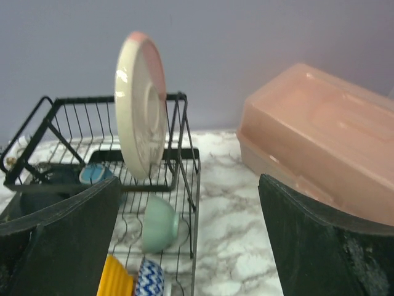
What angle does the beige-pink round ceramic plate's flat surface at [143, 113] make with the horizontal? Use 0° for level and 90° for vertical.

87°.

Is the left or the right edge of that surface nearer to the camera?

The left edge.

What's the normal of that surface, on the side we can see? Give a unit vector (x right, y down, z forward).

x=0.98, y=-0.01, z=-0.19

